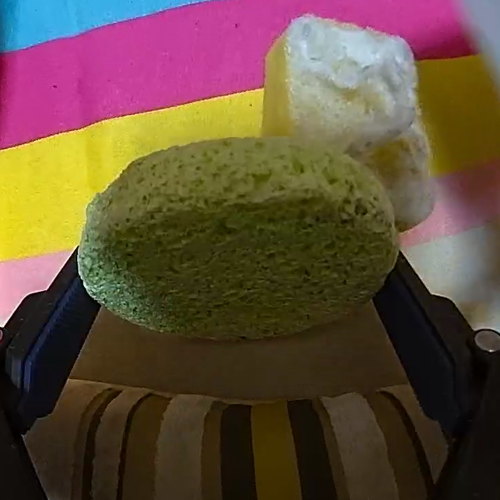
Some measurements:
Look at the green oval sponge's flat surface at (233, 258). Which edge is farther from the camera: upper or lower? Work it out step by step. Normal (right, down, forward): (0.04, 0.79, -0.61)
Result: The lower edge
